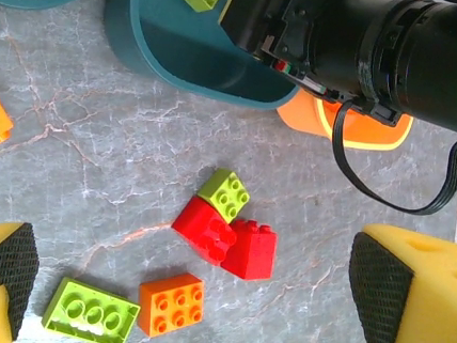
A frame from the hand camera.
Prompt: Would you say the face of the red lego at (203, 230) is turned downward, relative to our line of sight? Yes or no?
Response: yes

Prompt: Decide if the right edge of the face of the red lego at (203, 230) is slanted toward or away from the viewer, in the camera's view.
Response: away

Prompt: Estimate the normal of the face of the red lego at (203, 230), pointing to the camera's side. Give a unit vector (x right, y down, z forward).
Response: (0.50, 0.16, -0.85)

